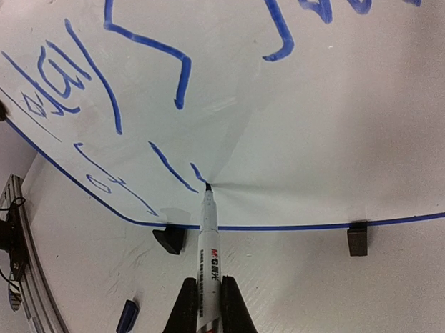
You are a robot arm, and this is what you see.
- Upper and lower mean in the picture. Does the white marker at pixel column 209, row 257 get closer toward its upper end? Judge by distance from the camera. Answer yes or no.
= no
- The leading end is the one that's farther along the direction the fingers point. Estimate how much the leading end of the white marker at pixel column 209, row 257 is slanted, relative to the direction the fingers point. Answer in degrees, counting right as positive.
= 0
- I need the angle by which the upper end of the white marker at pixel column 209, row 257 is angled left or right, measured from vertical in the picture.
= 0 degrees
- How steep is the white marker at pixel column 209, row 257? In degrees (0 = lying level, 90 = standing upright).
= 24 degrees
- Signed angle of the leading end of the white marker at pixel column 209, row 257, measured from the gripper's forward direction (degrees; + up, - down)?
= 10
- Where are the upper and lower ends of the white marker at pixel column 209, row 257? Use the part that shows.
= column 209, row 183 and column 209, row 332
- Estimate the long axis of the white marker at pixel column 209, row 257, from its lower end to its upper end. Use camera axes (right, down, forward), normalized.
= (-0.04, -0.61, 0.79)
